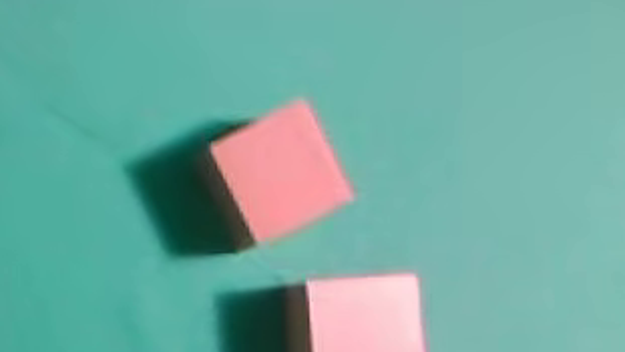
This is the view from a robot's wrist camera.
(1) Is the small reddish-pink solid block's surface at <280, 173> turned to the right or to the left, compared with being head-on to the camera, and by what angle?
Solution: Right by 11°.
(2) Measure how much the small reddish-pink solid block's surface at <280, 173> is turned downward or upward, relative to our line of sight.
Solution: Up by 7°.
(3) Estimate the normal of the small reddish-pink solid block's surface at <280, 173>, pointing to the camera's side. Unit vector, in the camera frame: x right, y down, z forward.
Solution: x=0.22, y=-0.12, z=-0.97
